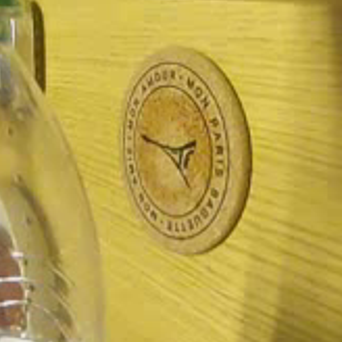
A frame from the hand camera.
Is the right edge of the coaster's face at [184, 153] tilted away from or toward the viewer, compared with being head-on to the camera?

Toward the viewer.

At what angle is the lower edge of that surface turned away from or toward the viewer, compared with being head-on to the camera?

Away from the viewer by 1 degree.

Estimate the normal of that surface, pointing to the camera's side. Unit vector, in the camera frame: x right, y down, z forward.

(-0.83, 0.03, -0.56)

